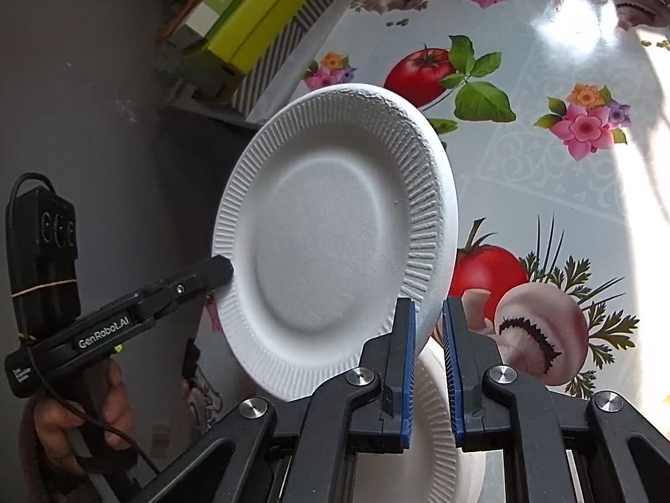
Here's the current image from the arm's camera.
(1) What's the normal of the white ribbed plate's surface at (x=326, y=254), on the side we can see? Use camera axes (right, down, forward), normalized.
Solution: x=-0.66, y=-0.16, z=-0.74
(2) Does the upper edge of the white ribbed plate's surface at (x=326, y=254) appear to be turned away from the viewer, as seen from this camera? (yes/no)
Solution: Yes
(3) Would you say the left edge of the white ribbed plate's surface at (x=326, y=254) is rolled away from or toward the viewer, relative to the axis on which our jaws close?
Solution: Away
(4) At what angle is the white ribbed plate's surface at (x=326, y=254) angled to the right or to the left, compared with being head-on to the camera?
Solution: Left by 43°
